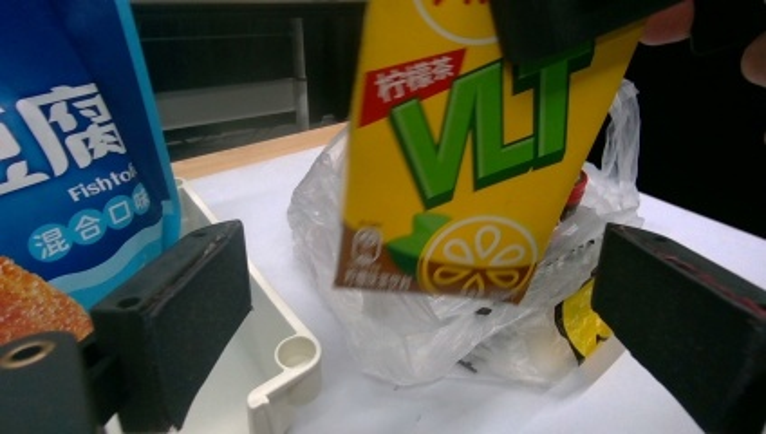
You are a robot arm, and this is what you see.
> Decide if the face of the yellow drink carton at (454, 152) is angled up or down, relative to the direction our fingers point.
down
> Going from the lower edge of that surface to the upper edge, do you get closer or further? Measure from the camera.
closer
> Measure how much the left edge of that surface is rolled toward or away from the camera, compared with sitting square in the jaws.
toward by 1 degree
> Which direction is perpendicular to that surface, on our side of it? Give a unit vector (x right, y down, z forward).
(0.02, 0.49, -0.87)
